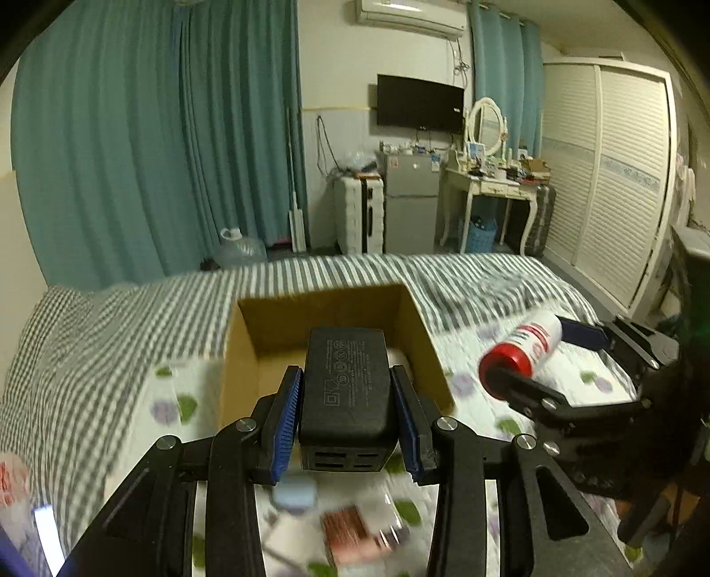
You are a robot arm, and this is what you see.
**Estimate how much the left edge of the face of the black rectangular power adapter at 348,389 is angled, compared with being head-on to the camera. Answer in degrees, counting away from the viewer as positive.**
-2

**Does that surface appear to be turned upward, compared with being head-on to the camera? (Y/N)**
Y

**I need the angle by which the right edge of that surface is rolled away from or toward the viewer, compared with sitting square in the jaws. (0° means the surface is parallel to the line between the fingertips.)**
1° away.

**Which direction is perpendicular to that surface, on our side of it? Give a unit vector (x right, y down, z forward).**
[0.05, -0.82, -0.57]

